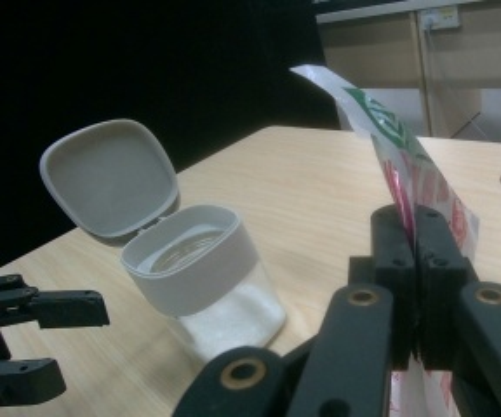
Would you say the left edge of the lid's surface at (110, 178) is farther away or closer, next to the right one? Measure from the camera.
closer
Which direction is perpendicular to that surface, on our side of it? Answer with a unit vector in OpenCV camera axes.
[0.62, 0.17, -0.77]
